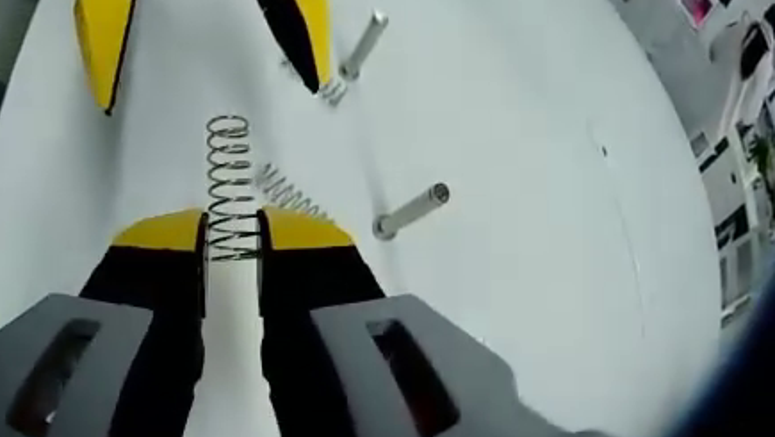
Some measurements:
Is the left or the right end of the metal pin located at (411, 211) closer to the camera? the right end
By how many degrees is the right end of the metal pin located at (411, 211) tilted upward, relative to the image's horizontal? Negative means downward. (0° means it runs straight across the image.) 31
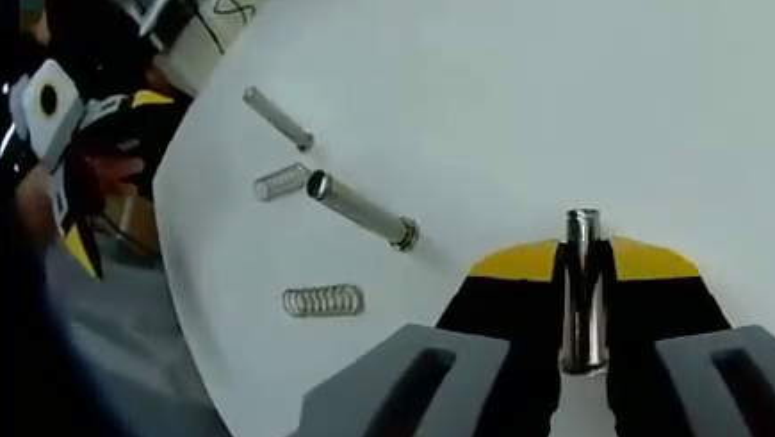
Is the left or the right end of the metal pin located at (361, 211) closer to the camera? the left end
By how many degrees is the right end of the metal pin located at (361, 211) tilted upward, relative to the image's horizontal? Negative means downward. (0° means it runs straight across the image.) -30
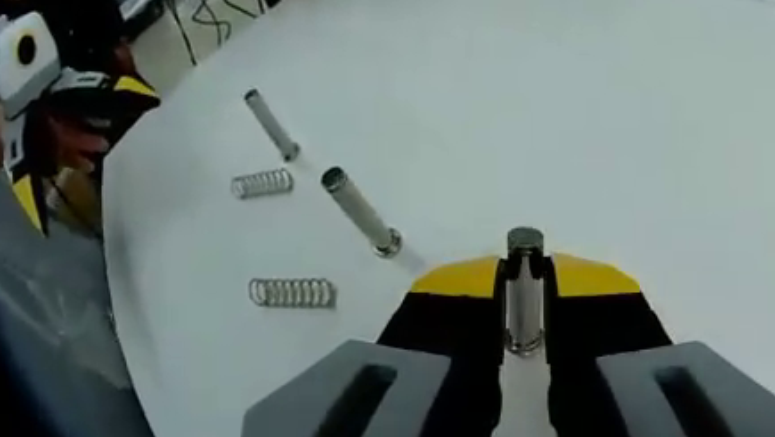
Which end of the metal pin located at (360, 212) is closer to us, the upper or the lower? the upper end
